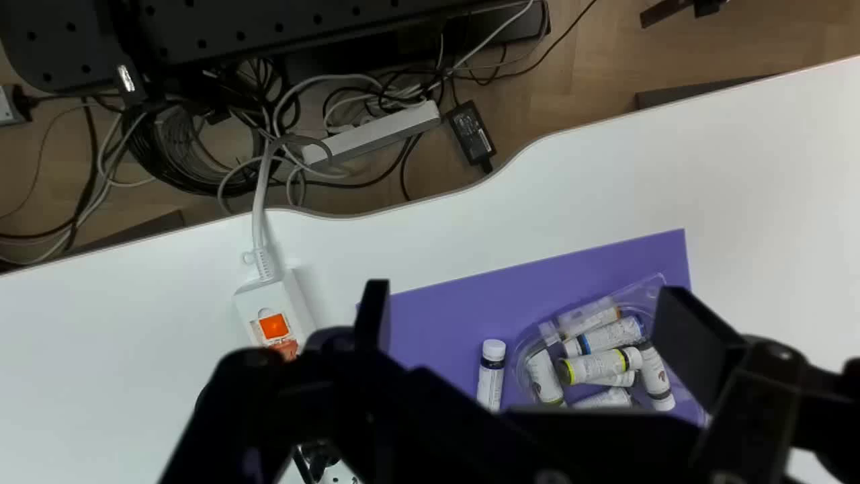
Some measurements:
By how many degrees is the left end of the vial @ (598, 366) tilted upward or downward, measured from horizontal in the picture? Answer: down by 13°
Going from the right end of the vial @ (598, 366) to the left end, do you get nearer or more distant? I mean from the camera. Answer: nearer
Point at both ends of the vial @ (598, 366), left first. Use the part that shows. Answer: (556, 375) and (641, 356)
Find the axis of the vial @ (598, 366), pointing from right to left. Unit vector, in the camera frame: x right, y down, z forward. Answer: x=-0.96, y=0.15, z=-0.23
